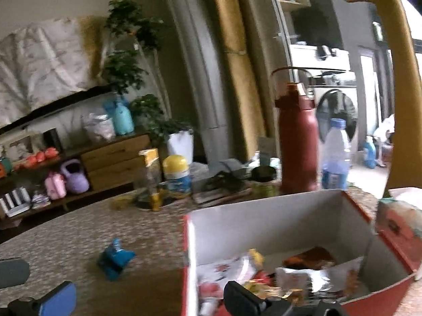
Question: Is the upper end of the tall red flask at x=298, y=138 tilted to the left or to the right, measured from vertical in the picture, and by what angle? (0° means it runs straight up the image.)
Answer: to the left by 2°

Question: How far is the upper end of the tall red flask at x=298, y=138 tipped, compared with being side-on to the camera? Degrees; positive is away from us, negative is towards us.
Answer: -10

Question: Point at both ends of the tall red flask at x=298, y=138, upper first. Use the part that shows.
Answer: x=293, y=82 and x=298, y=194

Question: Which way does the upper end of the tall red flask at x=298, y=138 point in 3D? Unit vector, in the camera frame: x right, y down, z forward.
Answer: [-0.10, -0.97, -0.23]

